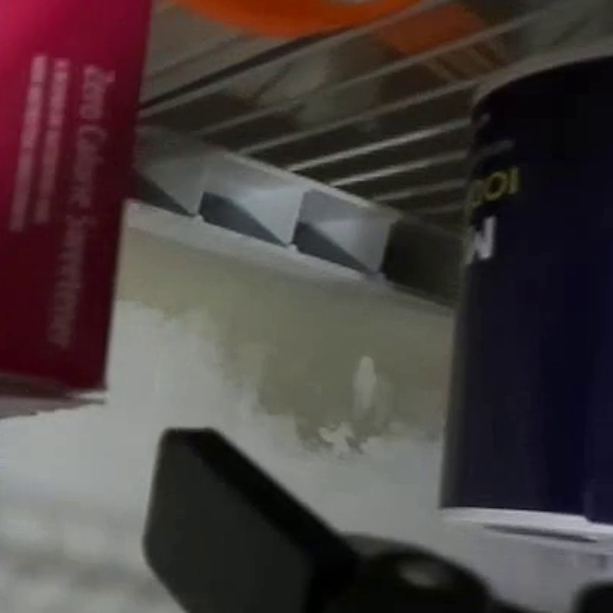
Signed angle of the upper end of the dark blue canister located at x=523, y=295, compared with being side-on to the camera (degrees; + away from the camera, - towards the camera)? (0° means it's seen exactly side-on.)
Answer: 14
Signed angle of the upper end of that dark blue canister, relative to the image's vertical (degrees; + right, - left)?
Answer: 4
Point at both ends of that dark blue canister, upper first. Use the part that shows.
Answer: x=541, y=51 and x=506, y=534
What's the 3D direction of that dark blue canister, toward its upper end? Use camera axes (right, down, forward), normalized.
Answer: (0.08, -0.97, 0.23)
